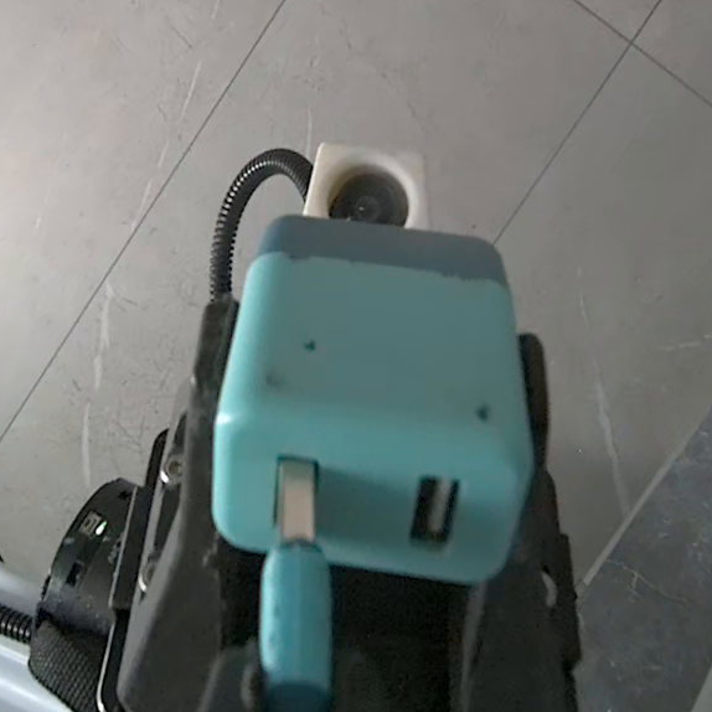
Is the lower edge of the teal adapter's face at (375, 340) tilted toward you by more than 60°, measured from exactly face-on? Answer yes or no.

No

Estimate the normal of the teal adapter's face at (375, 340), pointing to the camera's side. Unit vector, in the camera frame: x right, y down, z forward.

[0.11, -0.68, -0.73]

